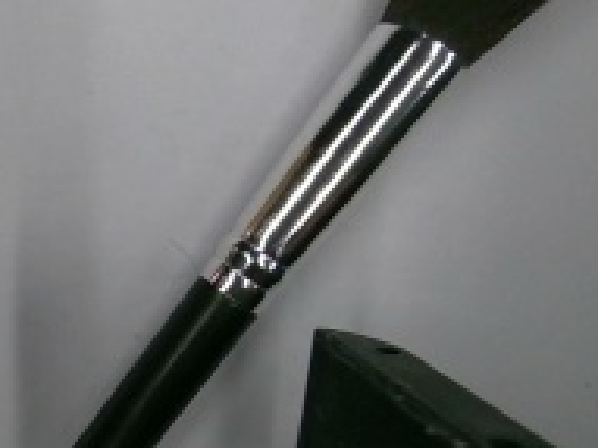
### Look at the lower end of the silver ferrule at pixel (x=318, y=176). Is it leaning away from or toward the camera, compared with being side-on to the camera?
toward

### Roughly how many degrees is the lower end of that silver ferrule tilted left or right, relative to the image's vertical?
37 deg left

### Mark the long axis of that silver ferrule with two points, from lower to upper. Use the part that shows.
(x=227, y=296) and (x=426, y=34)

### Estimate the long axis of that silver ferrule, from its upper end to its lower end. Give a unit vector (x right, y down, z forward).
x=-0.58, y=0.81, z=-0.10

